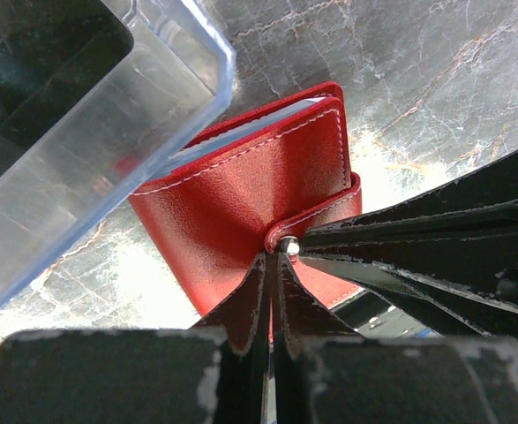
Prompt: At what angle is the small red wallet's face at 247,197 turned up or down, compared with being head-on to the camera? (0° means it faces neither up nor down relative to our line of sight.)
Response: down by 34 degrees

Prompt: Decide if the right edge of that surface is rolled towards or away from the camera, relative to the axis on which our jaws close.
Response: away from the camera

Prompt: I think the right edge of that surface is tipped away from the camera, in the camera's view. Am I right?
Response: yes

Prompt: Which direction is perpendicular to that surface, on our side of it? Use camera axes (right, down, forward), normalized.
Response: (0.37, 0.55, -0.75)

